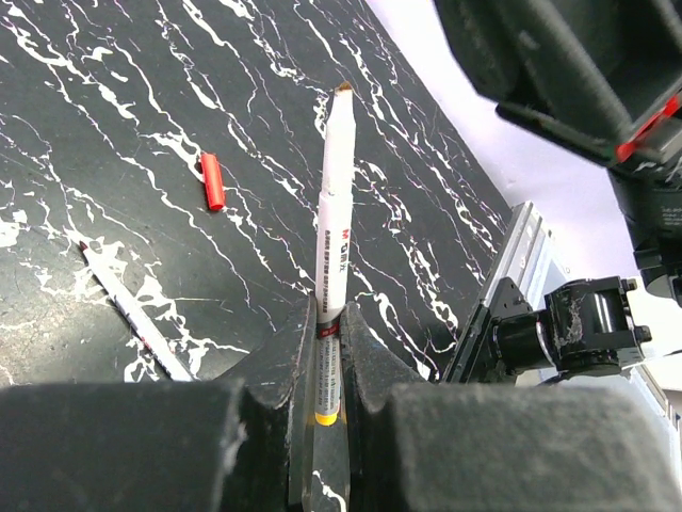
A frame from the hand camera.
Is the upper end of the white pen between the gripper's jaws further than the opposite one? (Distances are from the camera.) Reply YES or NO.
NO

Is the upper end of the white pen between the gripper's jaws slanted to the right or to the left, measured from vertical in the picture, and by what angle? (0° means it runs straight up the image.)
3 degrees right

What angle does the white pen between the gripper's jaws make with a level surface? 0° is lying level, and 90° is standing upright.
41 degrees

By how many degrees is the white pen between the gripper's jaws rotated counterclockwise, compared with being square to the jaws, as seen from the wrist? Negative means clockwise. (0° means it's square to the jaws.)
-3

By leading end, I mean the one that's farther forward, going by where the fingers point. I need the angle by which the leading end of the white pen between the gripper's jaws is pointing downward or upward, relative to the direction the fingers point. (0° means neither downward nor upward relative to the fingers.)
69 degrees up

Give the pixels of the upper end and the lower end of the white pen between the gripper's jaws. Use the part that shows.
(343, 82) and (324, 425)

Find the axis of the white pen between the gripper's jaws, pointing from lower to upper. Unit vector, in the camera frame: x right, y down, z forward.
(0.06, -0.88, -0.47)

